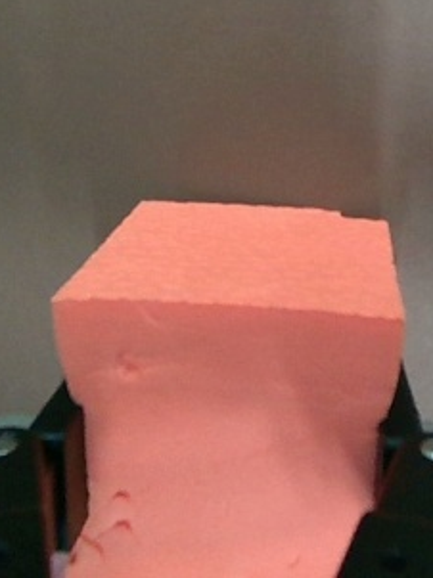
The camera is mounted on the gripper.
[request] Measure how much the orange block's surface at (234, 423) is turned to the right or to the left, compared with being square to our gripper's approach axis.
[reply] To the left by 4 degrees.
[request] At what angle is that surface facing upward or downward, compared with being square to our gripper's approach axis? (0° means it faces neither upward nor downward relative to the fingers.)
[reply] Downward by 4 degrees.
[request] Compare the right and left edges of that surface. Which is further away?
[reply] The left edge.
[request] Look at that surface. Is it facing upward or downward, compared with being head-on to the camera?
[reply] Downward.
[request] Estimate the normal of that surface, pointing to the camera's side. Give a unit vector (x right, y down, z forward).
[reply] (-0.16, 0.37, -0.92)
